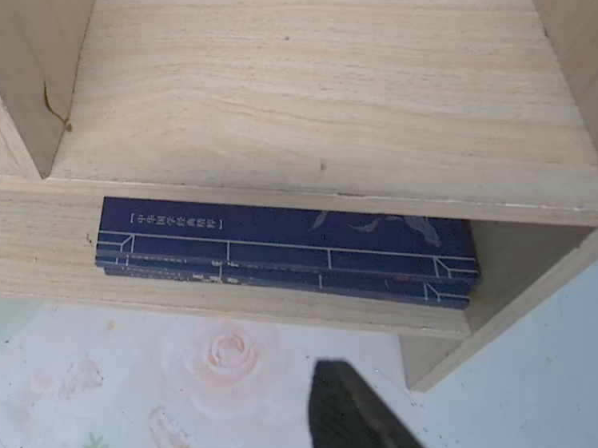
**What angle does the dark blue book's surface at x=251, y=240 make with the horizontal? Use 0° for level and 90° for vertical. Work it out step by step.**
Normal (right, down, forward): [0.15, -0.27, -0.95]
Up: [0.14, -0.43, -0.89]
Result: 10 deg

